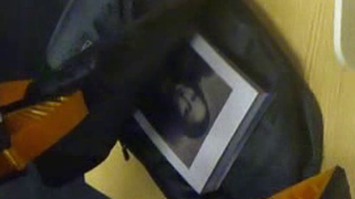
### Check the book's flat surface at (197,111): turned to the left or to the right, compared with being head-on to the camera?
to the left

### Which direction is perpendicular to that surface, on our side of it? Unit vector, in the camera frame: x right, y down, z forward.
x=-0.76, y=0.04, z=-0.65

